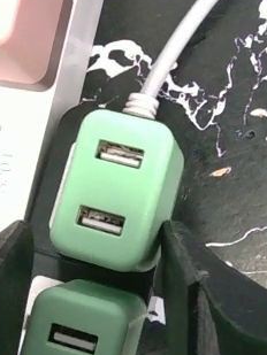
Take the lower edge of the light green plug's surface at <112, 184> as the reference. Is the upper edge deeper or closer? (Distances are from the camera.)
Deeper.

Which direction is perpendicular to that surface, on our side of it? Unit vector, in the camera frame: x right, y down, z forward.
(-0.08, -0.18, -0.98)

